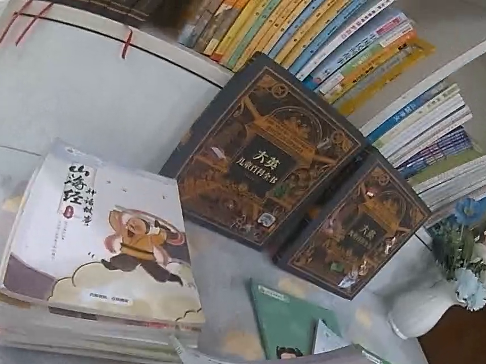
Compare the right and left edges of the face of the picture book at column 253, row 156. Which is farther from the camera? right
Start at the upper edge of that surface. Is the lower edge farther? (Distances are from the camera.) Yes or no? yes
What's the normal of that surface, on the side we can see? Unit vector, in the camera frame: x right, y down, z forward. x=0.20, y=0.45, z=-0.87
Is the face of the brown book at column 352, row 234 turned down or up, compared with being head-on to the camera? down
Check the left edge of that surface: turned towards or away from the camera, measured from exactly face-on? towards
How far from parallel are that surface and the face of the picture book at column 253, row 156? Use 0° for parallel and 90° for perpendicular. 8°
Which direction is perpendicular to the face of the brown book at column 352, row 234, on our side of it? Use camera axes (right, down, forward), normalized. x=0.29, y=0.35, z=-0.89
